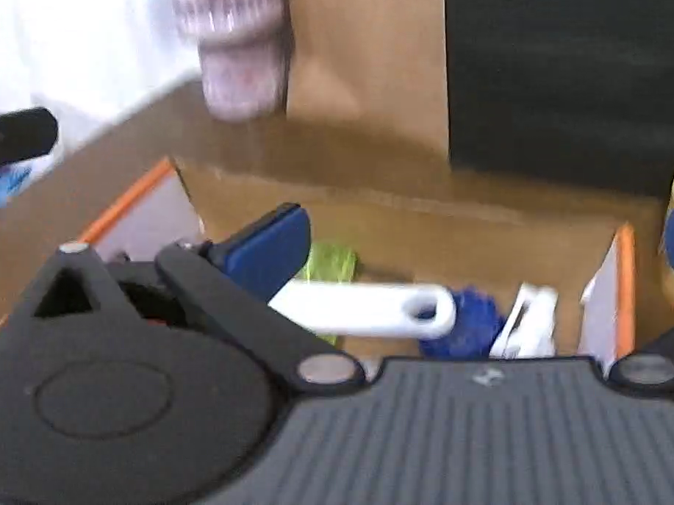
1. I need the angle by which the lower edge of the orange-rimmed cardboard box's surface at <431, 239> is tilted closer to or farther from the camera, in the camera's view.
Farther by 37 degrees
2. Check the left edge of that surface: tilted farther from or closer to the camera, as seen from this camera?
Farther
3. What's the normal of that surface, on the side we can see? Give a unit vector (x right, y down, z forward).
x=-0.45, y=0.58, z=-0.68
